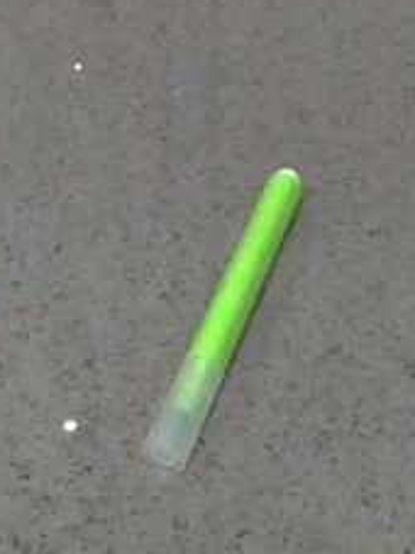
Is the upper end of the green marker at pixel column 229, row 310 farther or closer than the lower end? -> Farther.
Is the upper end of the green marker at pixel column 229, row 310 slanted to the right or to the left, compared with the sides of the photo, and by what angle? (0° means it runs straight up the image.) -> To the right by 24 deg.
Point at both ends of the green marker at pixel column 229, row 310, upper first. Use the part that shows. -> column 292, row 170 and column 160, row 465
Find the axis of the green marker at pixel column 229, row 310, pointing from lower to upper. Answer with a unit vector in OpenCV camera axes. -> [0.37, -0.76, 0.54]
